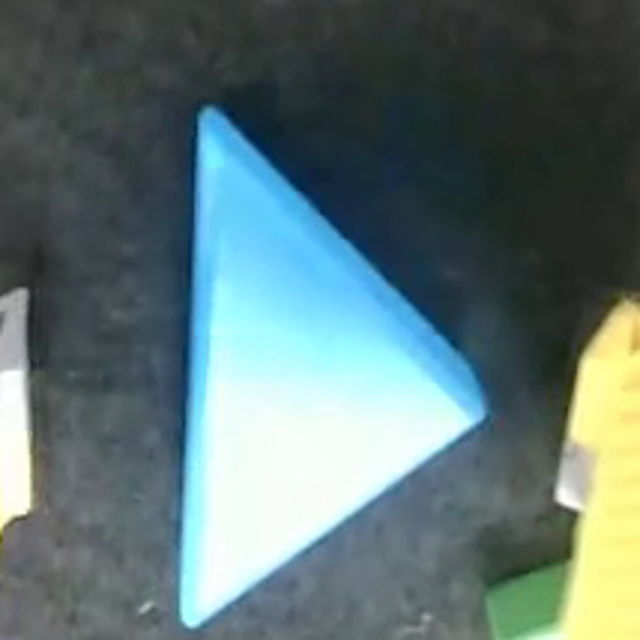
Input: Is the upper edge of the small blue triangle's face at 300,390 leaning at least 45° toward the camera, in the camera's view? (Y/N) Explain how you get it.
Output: Normal (right, down, forward): (0.08, 0.48, -0.88)
Result: N
